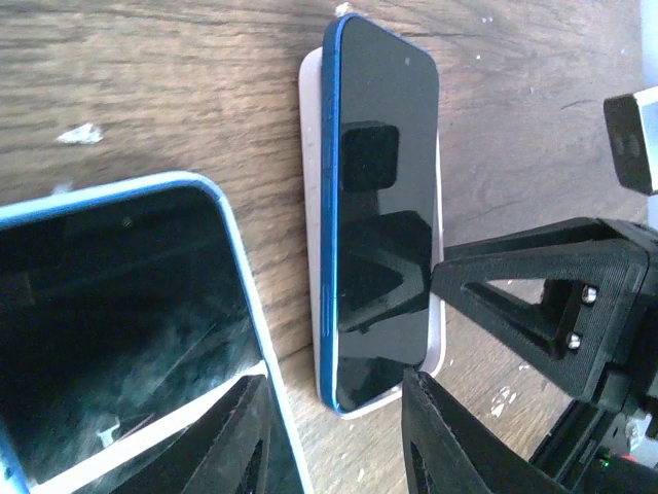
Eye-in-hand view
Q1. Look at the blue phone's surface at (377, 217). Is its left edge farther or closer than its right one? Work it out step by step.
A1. Normal (right, down, forward): (0.67, 0.10, -0.73)
Result: Closer

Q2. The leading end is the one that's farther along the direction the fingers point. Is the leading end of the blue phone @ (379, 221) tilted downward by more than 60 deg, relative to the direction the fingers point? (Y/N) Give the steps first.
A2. Ends: upper (387, 13); lower (372, 417)
Axis, lower to upper (right, down, forward): (0.02, -0.99, -0.11)
Fingers: (0.01, -0.41, 0.91)
Result: N

